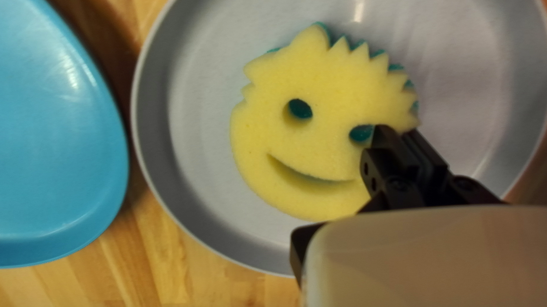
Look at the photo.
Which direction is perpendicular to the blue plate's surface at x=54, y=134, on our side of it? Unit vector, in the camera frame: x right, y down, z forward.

(0.03, 0.52, -0.85)

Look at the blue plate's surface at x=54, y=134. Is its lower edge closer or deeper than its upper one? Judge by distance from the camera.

deeper

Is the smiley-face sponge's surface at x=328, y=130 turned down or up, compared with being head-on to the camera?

down

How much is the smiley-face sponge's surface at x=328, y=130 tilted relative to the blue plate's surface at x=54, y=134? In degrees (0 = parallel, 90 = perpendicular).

16°

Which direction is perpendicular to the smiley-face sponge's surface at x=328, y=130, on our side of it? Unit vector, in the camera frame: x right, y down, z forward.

(-0.20, 0.36, -0.91)

